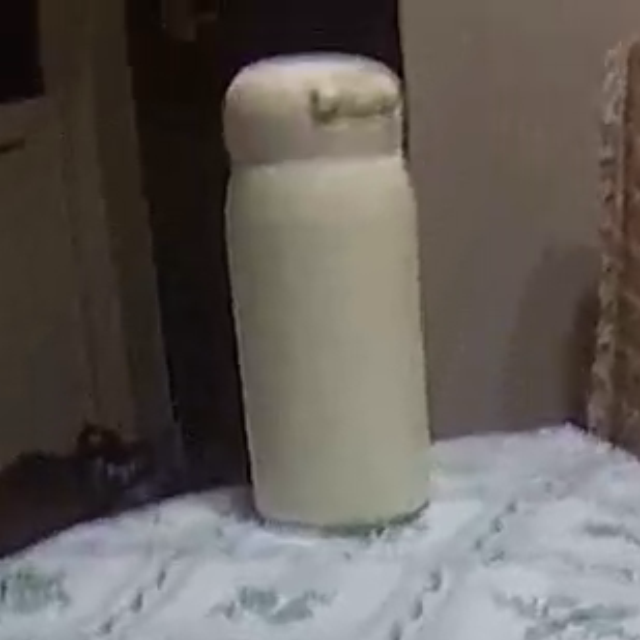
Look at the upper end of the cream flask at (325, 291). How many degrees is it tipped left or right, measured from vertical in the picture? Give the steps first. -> Ends: upper (299, 55); lower (352, 531)
Result: left by 6 deg
